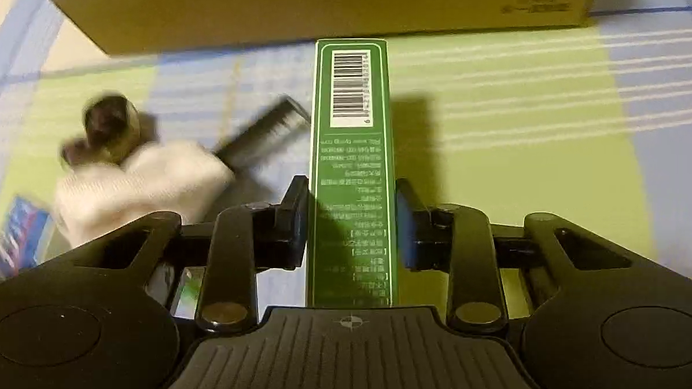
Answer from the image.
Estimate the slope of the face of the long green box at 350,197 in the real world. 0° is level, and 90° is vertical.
11°

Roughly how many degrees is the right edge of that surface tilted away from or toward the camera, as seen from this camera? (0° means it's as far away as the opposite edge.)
Toward by 2°

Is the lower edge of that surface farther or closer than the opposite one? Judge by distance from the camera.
Closer

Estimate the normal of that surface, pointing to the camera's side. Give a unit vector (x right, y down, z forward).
x=-0.04, y=-0.34, z=-0.94

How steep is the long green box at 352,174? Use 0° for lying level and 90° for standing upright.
3°

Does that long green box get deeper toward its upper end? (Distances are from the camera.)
Yes

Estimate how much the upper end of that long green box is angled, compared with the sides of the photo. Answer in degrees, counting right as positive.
1

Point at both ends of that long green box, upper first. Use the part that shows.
355,38 and 349,308

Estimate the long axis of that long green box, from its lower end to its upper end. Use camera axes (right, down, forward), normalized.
x=0.03, y=-0.94, z=0.34

